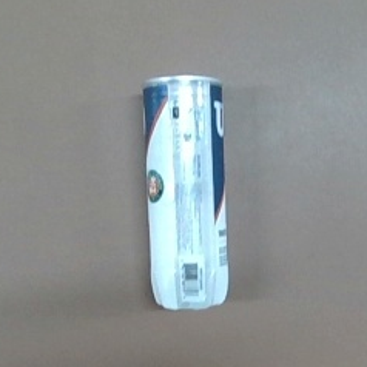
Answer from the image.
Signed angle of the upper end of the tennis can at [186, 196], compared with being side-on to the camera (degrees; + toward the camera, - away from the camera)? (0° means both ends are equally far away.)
2

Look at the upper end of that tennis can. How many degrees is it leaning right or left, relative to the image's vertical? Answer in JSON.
{"direction": "left", "degrees": 4}

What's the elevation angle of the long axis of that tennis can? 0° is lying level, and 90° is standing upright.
0°

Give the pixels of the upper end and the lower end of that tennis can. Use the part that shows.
[178, 76] and [193, 309]

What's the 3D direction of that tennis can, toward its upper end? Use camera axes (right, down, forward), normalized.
[-0.06, -1.00, -0.01]

